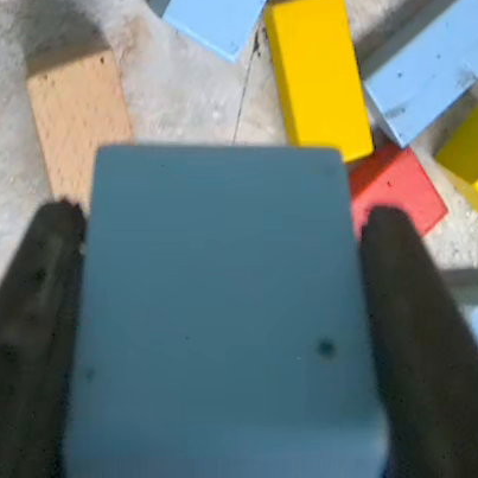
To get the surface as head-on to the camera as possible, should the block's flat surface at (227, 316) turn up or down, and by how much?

turn it 21 degrees down

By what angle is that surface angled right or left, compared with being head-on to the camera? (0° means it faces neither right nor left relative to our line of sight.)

5 degrees right

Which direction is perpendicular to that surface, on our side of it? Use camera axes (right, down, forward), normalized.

(0.09, -0.42, -0.90)

